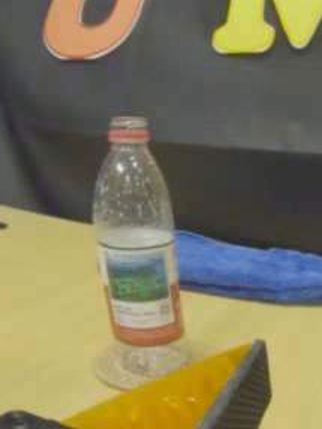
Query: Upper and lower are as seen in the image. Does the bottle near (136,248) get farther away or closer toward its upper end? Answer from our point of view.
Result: closer
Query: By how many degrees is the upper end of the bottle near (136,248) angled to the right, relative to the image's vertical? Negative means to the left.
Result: -7
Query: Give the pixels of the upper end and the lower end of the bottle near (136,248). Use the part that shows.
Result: (128,117) and (161,378)
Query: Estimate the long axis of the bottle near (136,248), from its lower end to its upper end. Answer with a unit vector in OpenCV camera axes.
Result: [-0.06, -0.99, -0.10]
